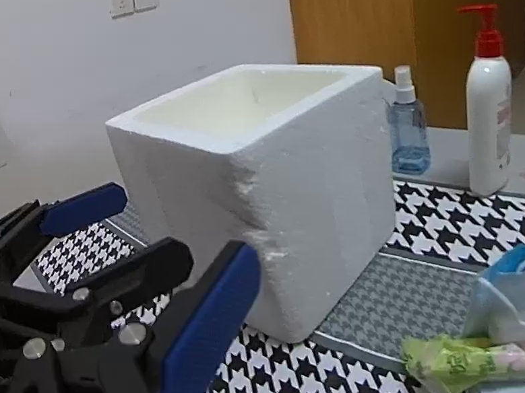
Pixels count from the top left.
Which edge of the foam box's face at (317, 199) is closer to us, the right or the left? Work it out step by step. Normal (right, down, forward): x=0.71, y=0.18, z=-0.68
Result: The left edge
